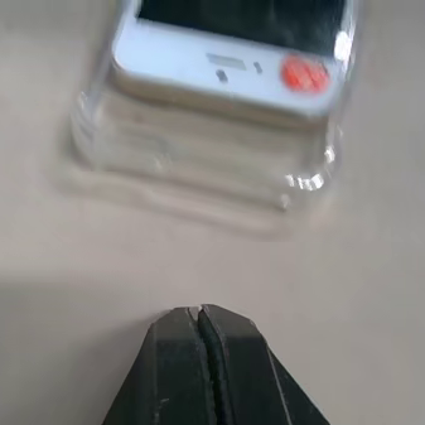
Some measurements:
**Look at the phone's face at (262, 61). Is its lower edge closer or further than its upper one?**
closer

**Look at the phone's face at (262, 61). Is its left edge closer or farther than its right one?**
closer

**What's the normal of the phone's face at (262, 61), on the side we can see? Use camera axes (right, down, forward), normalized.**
(0.12, -0.47, -0.87)

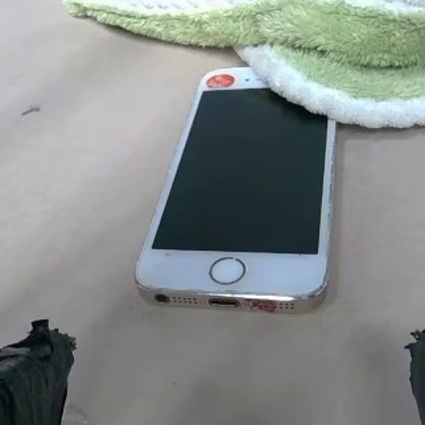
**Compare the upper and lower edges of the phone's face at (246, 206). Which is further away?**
upper

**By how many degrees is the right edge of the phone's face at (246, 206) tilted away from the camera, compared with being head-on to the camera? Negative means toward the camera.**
-7

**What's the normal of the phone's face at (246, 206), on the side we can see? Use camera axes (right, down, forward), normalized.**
(-0.12, -0.73, -0.67)

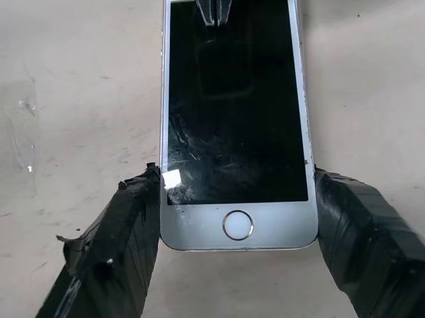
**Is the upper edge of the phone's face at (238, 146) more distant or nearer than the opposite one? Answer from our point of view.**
more distant

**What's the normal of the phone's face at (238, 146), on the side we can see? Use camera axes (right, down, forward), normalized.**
(-0.10, -0.22, -0.97)

